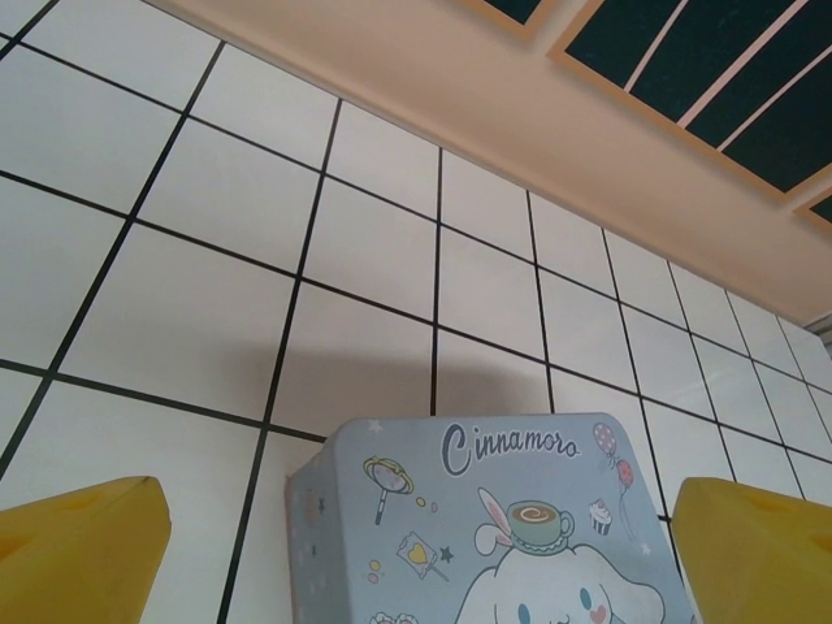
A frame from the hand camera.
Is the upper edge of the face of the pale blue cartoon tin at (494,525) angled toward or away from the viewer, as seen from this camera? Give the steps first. Normal (right, down, forward): x=0.45, y=-0.48, z=-0.75
Result: Away
